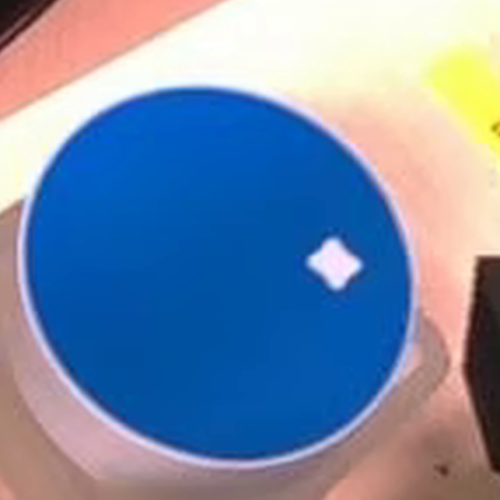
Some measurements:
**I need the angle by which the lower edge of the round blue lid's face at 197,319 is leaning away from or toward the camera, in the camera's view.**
40° away.

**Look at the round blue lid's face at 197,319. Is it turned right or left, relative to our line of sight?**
Left.

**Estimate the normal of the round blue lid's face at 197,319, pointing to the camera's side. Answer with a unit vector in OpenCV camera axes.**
[-0.19, 0.59, -0.79]

